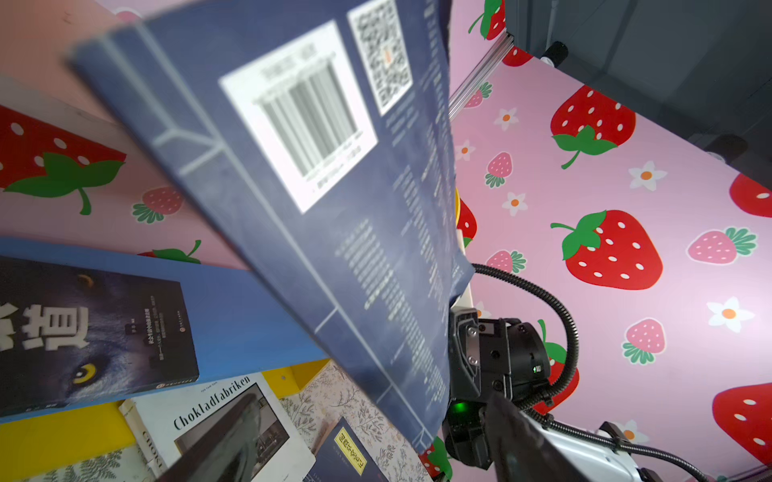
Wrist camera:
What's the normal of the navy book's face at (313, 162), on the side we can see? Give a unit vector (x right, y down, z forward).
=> [0.80, 0.17, -0.58]
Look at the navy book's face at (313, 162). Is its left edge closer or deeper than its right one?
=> Closer.
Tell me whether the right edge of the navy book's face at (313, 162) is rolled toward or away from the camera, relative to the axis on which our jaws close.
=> Away from the camera.
